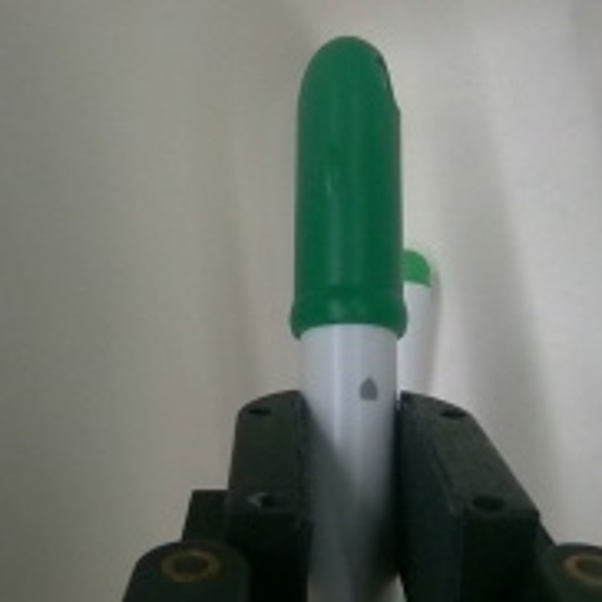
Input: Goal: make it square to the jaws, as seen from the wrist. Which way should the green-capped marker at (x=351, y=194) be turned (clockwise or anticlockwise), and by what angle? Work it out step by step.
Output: Ends: upper (x=352, y=38); lower (x=350, y=336)
Axis, lower to upper (right, down, forward): (0.02, -0.96, 0.28)
Fingers: (-0.04, -0.18, 0.98)
Result: Turn it 1° anticlockwise
